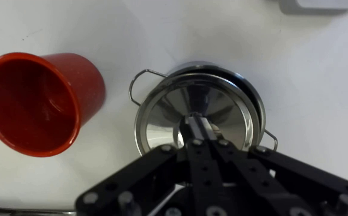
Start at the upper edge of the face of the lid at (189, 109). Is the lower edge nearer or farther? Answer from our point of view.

farther

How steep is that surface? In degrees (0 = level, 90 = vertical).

5°

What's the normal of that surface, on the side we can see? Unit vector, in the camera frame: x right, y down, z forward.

[0.01, 0.30, -0.95]

